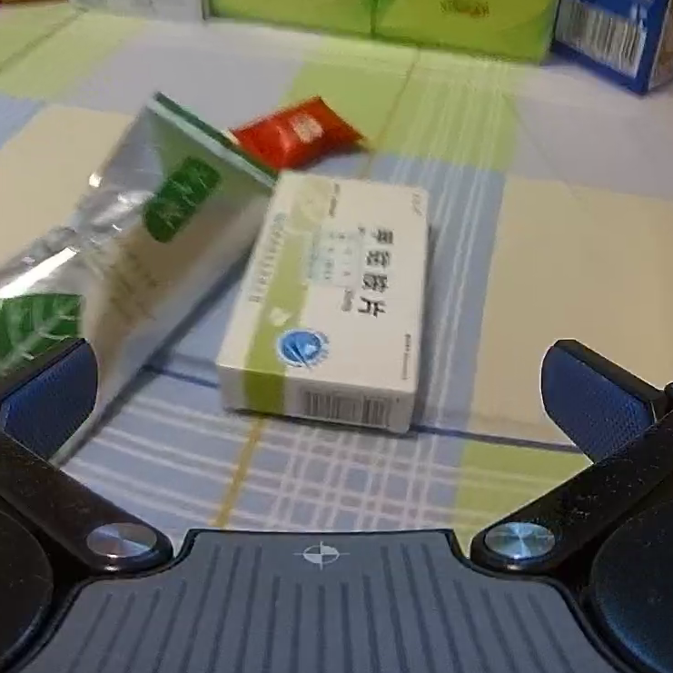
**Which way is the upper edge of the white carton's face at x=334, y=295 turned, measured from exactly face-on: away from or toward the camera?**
away

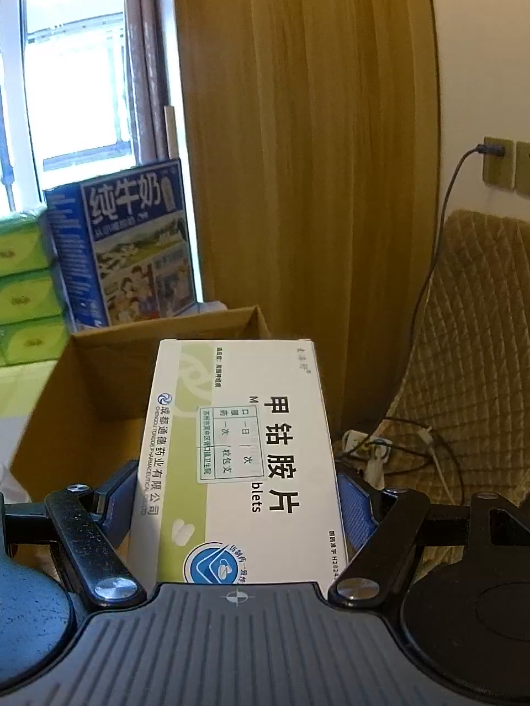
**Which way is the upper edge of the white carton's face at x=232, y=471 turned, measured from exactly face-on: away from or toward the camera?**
away

